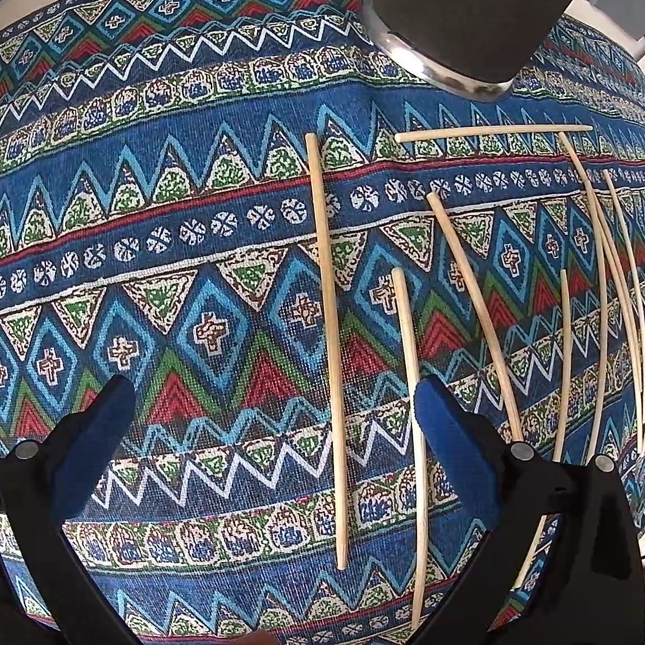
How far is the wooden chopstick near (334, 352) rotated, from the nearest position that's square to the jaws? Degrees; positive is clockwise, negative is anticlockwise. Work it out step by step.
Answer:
Ends: upper (309, 133); lower (341, 570)
Axis, lower to upper (right, down, forward): [-0.08, -0.99, 0.06]
Fingers: [-0.15, -0.38, 0.91]
Result: -5
